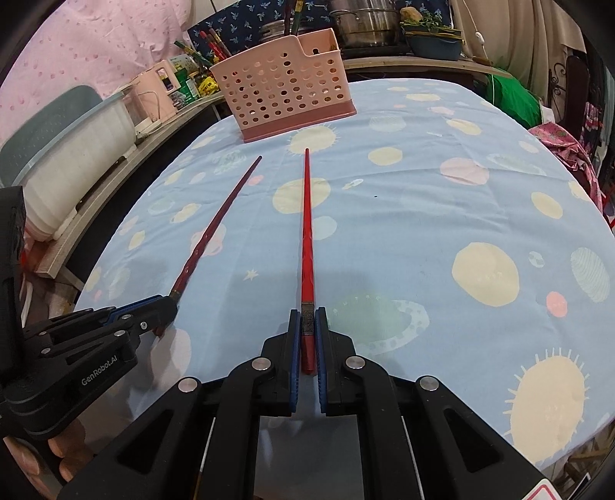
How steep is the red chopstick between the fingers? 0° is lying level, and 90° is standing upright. 2°
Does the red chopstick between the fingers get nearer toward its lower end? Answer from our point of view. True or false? true
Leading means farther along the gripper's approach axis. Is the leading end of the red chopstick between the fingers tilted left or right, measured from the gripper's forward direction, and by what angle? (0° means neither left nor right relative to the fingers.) left by 1°
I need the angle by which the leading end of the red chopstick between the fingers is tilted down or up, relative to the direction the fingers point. up by 35°
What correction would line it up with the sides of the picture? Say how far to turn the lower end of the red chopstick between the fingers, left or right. 0°
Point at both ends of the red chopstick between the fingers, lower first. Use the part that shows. (308, 374) and (307, 149)
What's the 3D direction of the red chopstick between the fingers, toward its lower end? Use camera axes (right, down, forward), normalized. [0.00, 0.74, -0.68]
